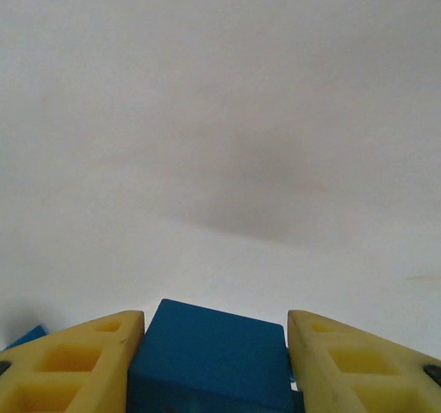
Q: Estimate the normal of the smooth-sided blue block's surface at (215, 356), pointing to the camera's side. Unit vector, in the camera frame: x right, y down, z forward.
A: x=0.18, y=-0.90, z=-0.39
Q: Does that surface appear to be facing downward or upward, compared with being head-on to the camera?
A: upward
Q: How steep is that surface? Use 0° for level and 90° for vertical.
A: 76°
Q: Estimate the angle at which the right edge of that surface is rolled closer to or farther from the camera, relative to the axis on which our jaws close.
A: farther from the camera by 10°
